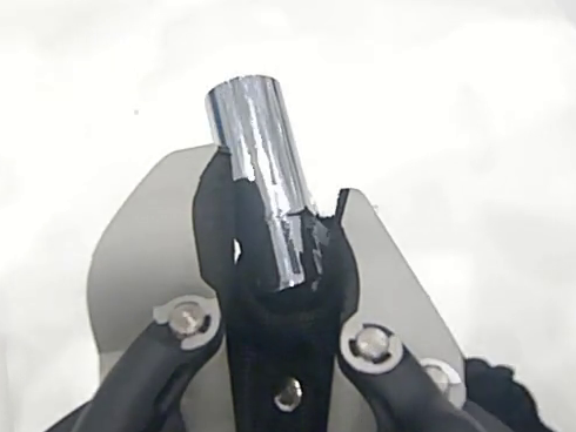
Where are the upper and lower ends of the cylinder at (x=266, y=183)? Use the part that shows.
(x=239, y=76) and (x=292, y=288)

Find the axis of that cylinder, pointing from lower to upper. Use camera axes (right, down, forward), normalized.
(-0.22, -0.83, 0.51)

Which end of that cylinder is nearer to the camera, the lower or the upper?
Lower.

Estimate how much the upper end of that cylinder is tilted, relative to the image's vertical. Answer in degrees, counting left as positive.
14

